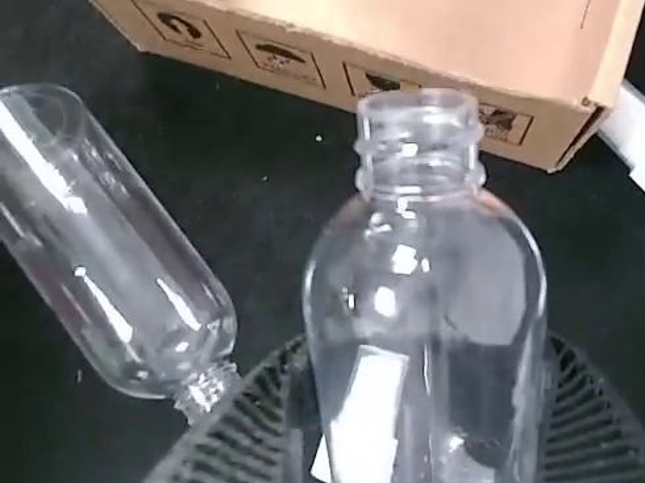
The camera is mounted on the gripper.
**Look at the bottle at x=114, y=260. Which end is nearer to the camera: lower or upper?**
Lower

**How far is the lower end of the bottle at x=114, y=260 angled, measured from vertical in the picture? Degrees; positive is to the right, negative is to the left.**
32

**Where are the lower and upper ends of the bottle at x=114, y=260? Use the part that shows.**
x=208, y=410 and x=7, y=88

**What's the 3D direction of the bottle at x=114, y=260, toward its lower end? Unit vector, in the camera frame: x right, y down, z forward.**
x=0.54, y=0.81, z=-0.22

